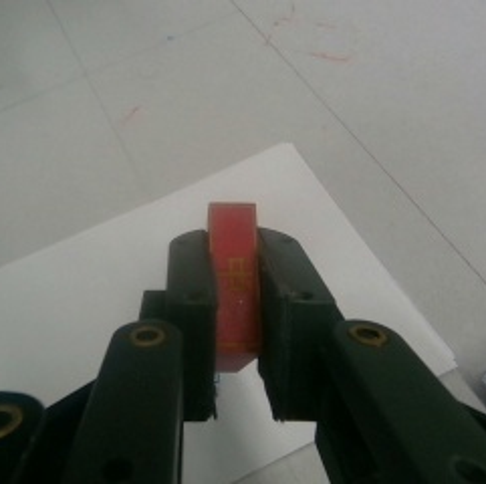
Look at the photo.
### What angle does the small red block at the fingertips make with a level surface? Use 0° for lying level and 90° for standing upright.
0°

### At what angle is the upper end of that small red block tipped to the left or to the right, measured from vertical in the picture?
To the left by 3°

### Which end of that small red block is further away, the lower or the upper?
The upper end

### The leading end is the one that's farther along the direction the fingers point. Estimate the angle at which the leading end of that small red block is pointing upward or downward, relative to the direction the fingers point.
Upward by 44°

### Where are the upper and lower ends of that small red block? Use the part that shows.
(232, 201) and (242, 369)

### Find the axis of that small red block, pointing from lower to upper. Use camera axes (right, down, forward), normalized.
[-0.06, -0.88, 0.48]

